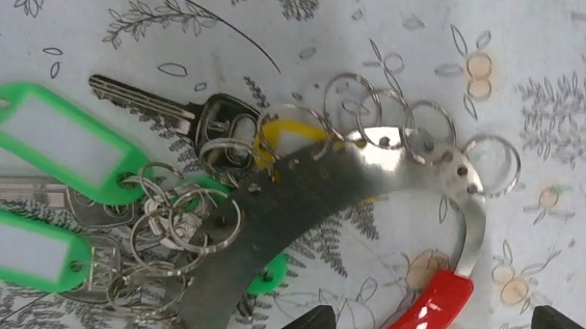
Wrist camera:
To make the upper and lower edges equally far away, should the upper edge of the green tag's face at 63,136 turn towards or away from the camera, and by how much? turn it 4° away from the camera
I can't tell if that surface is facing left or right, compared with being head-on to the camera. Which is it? left
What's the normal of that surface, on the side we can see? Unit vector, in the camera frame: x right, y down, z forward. (-0.16, 0.08, -0.98)
